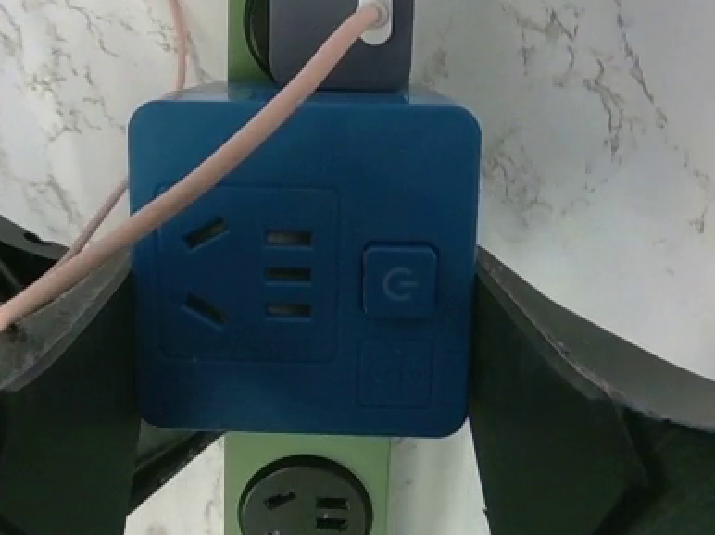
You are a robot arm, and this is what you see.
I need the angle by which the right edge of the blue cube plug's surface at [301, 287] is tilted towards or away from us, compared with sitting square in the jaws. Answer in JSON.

{"direction": "towards", "degrees": 5}

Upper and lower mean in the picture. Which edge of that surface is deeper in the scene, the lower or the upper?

the lower edge

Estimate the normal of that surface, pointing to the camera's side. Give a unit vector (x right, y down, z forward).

[-0.03, 0.24, -0.97]

